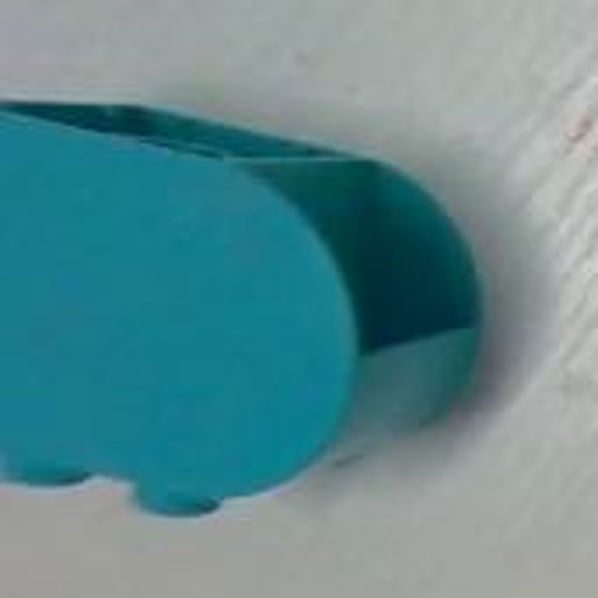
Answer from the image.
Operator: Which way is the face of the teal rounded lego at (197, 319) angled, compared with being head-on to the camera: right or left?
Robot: Left.
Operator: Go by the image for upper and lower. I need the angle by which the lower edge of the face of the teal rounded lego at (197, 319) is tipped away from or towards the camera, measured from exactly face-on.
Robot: Away by 11 degrees.
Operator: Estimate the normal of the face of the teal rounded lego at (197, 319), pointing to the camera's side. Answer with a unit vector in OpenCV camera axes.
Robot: x=-0.51, y=0.14, z=-0.85
